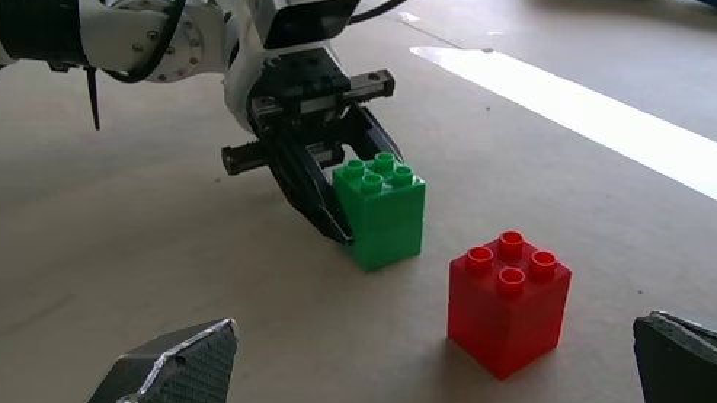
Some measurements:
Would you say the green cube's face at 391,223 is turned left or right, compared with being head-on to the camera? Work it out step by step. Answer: Normal (right, down, forward): x=0.37, y=0.44, z=-0.81
Result: right
